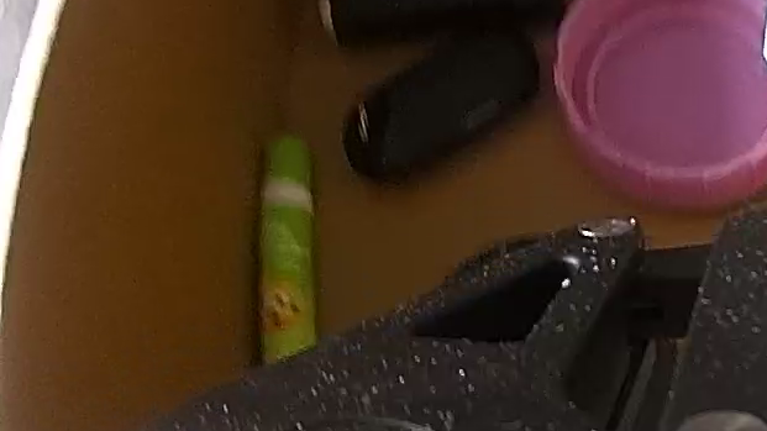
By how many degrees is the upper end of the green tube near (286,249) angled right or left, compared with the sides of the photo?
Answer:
0°
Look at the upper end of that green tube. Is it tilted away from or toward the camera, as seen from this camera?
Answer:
Away
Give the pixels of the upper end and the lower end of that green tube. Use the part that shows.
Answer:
(289,133) and (291,365)
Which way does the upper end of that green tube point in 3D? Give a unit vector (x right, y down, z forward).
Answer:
(0.00, -0.91, 0.42)
